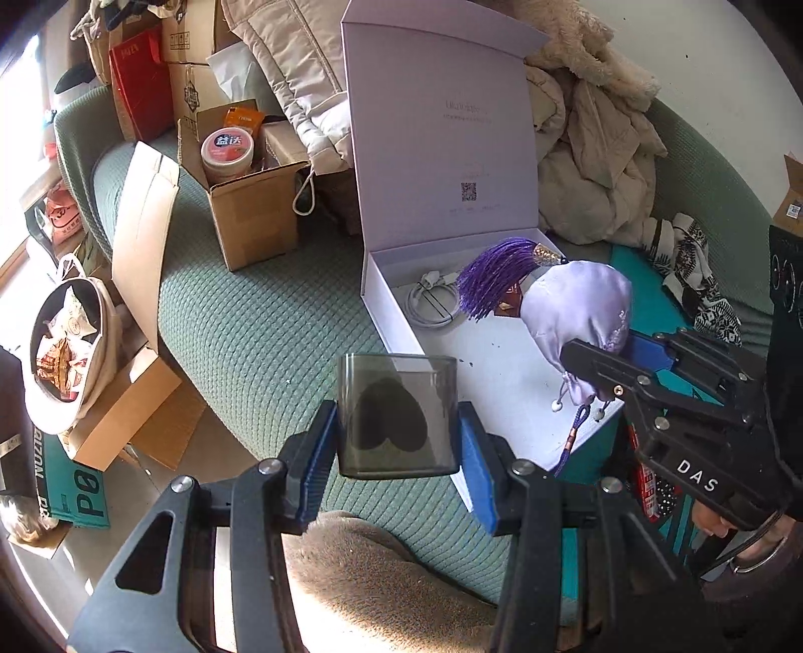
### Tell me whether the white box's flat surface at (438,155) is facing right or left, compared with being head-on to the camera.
right

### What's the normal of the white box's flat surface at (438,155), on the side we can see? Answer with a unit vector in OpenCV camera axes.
[0.44, 0.35, -0.83]

